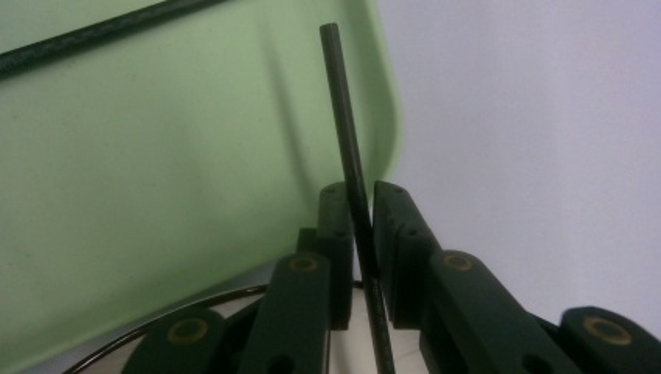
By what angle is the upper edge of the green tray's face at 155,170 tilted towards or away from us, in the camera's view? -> towards us by 5°
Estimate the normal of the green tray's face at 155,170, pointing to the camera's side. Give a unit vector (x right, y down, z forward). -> x=0.30, y=0.13, z=-0.94
